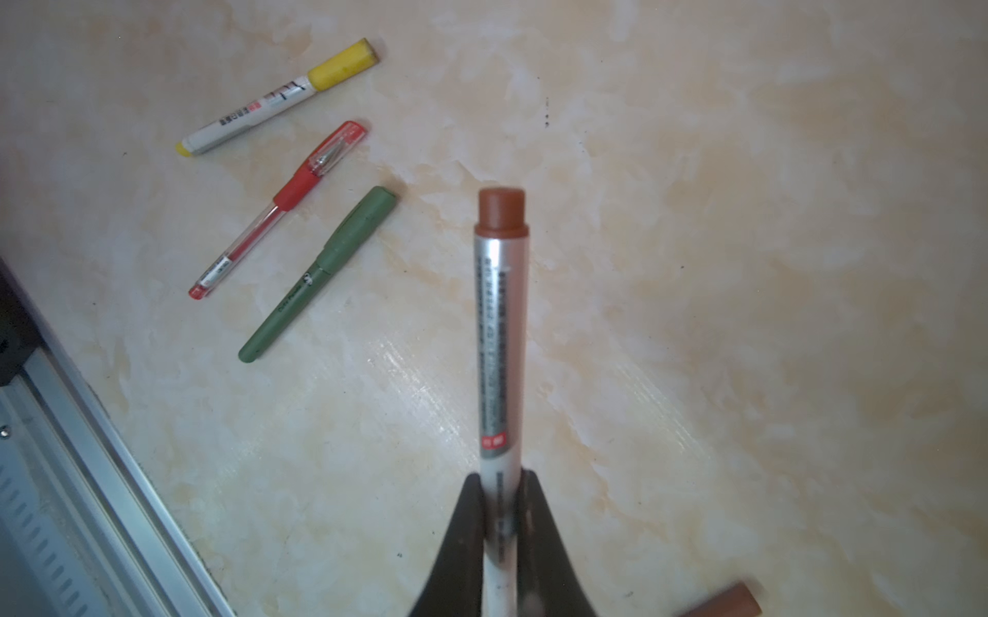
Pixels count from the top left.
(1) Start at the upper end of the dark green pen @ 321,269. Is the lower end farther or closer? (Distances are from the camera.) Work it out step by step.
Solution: Ends: lower 243,361; upper 389,189
Axis, upper to lower (right, down, forward): x=-0.71, y=0.67, z=0.21
Result: farther
